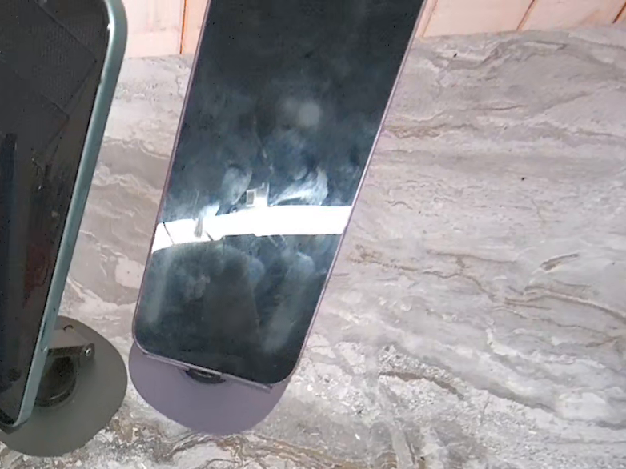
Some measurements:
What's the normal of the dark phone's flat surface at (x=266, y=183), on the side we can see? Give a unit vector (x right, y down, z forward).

x=0.13, y=-0.05, z=-0.99

